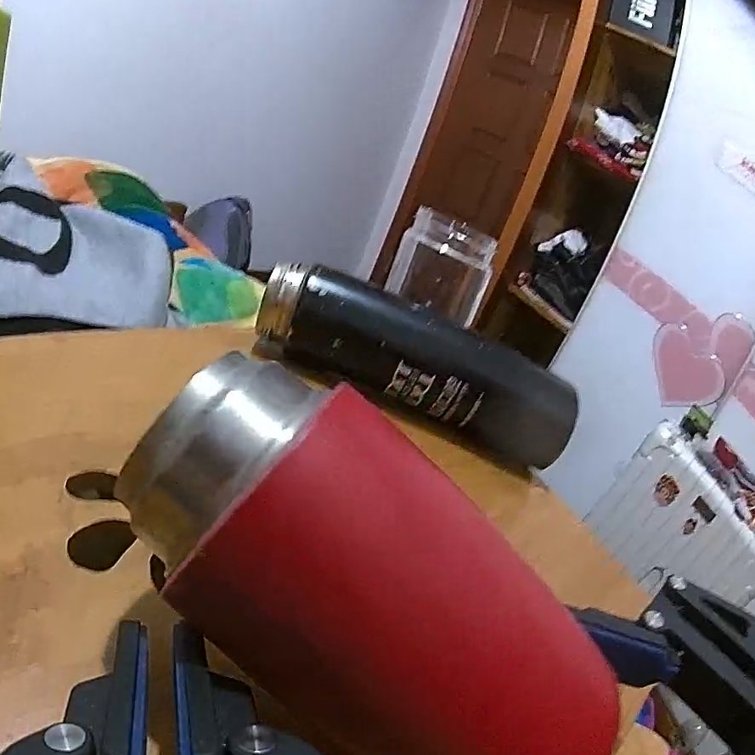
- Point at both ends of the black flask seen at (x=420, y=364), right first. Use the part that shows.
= (x=566, y=447) and (x=264, y=295)
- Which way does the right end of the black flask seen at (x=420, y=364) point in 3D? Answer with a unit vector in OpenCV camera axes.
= [0.91, 0.40, 0.13]
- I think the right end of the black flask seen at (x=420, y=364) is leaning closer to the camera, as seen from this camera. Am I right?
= No
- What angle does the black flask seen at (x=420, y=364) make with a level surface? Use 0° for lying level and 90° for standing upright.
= 2°
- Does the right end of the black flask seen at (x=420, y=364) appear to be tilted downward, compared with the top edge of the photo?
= Yes
